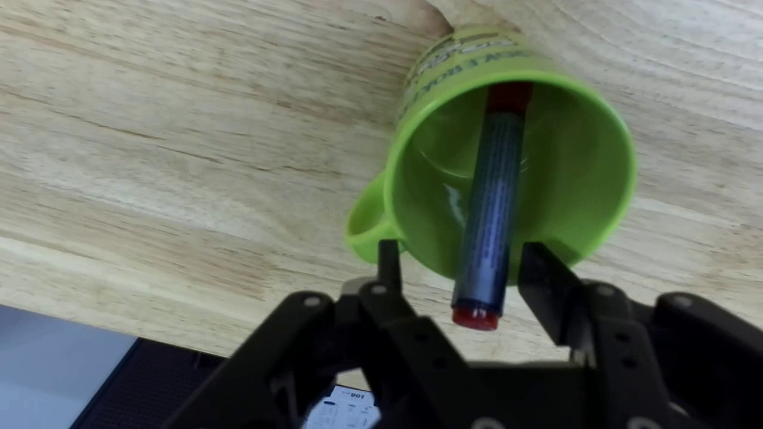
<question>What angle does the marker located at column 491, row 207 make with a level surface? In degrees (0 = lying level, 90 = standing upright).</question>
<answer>54 degrees.</answer>
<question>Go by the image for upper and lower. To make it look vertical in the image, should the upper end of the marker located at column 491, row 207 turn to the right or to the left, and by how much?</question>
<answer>Turn it 9 degrees left.</answer>
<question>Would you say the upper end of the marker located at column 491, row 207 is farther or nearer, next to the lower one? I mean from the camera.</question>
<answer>Farther.</answer>
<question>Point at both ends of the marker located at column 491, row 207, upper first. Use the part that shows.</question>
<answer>column 511, row 82 and column 471, row 328</answer>
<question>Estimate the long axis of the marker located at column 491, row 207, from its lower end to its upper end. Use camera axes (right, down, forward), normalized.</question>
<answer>[0.24, -0.88, 0.40]</answer>
